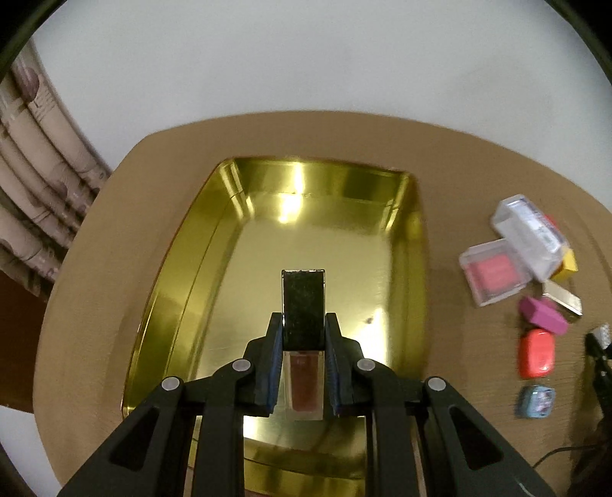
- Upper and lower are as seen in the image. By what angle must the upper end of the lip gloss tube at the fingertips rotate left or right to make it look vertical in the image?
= Turn it right by 2°
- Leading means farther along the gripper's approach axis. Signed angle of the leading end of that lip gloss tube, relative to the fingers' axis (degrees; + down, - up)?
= -70
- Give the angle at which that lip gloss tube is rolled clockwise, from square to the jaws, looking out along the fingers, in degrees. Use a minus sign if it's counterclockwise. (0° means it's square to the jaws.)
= -2
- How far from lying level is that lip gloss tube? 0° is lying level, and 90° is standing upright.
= 22°
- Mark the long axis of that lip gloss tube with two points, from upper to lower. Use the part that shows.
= (x=301, y=270) and (x=306, y=420)
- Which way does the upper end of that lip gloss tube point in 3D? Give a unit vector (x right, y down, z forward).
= (-0.03, -0.99, 0.13)
